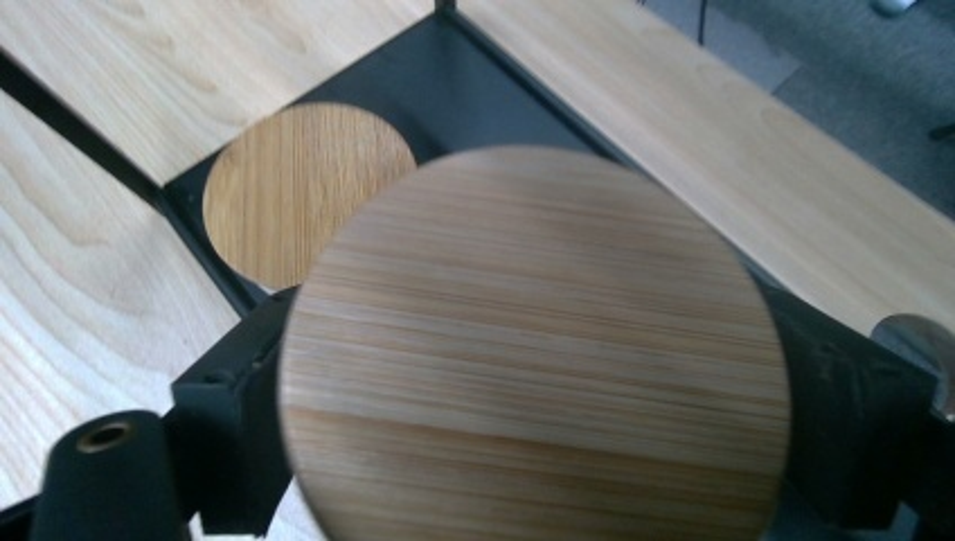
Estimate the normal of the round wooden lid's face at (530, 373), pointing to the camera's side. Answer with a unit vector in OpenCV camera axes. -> [0.06, -0.31, -0.95]
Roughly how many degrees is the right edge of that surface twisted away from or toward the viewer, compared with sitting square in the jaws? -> 3° away
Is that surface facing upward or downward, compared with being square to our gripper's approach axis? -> Up
